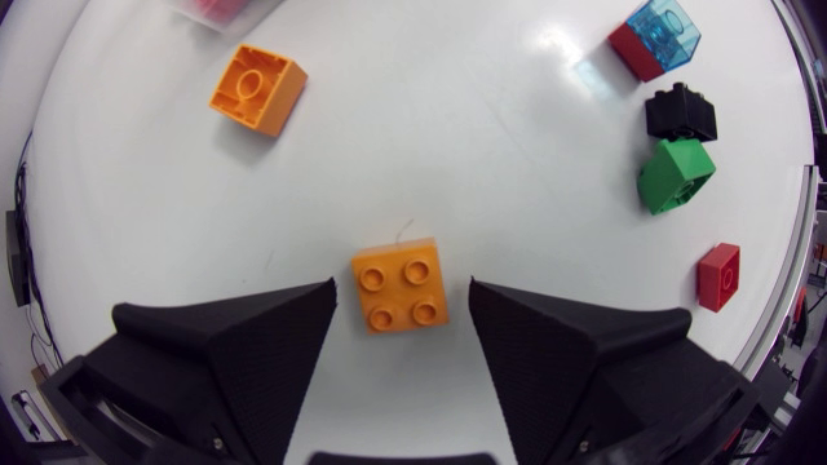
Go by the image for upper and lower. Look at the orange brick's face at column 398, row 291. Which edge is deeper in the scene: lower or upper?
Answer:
Lower.
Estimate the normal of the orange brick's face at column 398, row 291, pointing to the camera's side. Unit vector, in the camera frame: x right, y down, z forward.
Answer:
x=-0.02, y=0.14, z=-0.99
